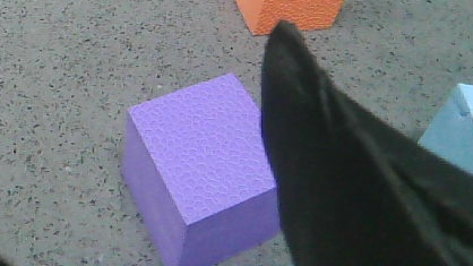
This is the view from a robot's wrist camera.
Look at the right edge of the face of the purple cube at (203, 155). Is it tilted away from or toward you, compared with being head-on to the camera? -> Away
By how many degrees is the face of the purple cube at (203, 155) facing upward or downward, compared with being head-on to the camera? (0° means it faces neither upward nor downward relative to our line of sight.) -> Up by 32 degrees
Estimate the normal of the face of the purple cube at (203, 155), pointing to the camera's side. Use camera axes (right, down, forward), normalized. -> x=0.18, y=-0.55, z=-0.81
